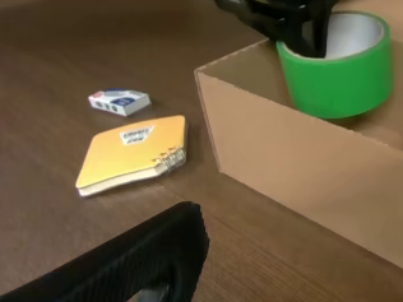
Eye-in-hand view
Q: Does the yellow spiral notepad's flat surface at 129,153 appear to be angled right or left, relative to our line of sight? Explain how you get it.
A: Normal (right, down, forward): (-0.27, -0.78, -0.57)
Result: left
